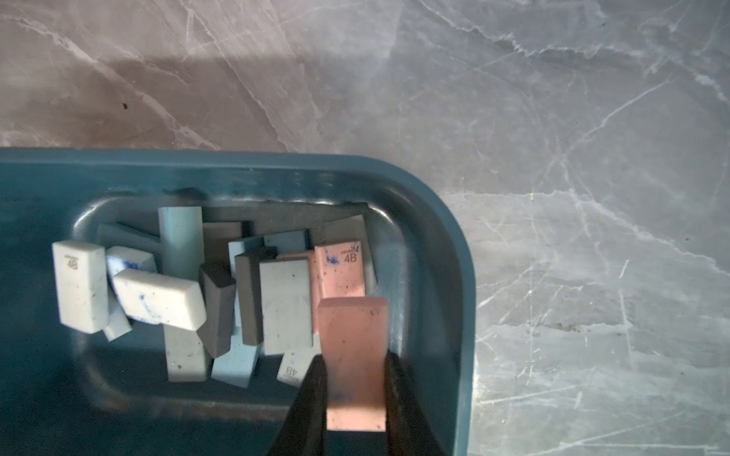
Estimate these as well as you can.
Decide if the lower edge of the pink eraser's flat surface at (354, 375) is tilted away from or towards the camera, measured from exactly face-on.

Away from the camera

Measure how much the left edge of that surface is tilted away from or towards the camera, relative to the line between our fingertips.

0°

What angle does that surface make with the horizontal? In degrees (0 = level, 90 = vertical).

4°

